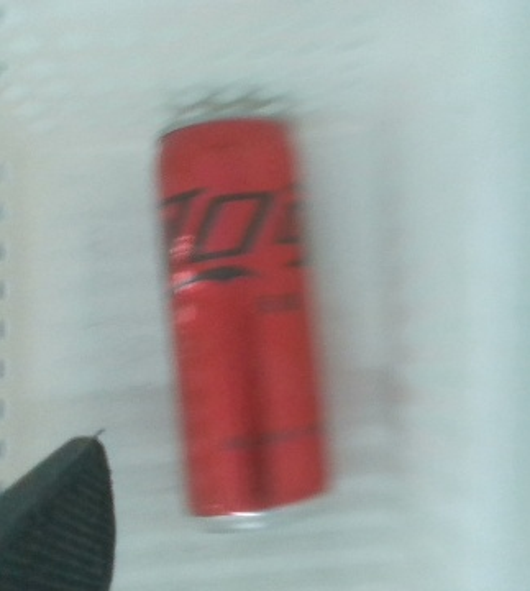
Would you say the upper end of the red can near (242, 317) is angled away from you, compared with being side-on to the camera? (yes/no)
yes

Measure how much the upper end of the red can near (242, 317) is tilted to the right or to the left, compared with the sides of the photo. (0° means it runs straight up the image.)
left by 6°

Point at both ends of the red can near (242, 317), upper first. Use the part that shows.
(223, 119) and (262, 516)

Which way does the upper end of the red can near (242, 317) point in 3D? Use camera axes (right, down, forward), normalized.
[-0.10, -0.98, 0.16]

